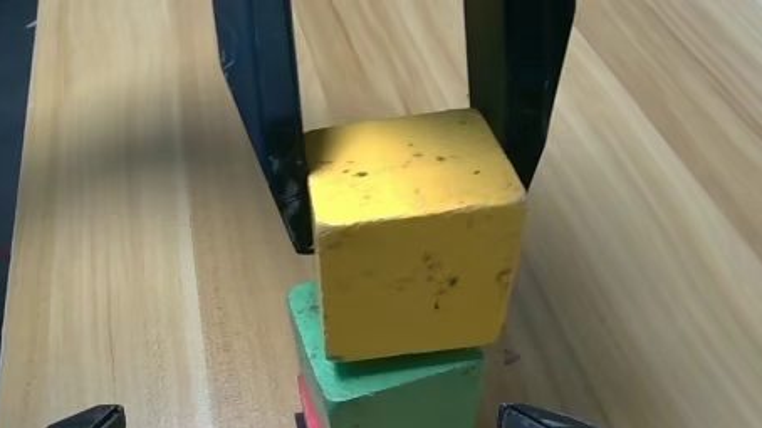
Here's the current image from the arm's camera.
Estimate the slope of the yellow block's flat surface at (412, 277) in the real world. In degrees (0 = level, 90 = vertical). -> 86°
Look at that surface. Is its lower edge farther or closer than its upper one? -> farther
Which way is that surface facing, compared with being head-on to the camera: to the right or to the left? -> right
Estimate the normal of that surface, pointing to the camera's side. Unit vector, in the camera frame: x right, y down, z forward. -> [0.15, 0.58, -0.80]
